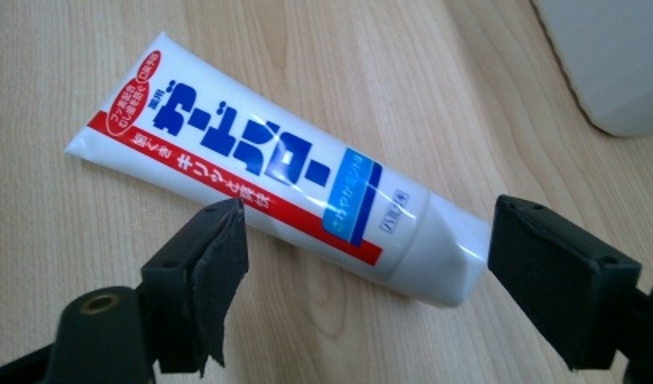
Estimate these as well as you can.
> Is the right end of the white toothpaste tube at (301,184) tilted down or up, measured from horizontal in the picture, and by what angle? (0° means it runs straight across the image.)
Down by 27°.
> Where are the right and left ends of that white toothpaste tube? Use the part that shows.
(479,277) and (102,81)
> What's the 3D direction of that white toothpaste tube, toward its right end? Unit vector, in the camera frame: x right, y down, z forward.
(0.89, 0.46, 0.00)
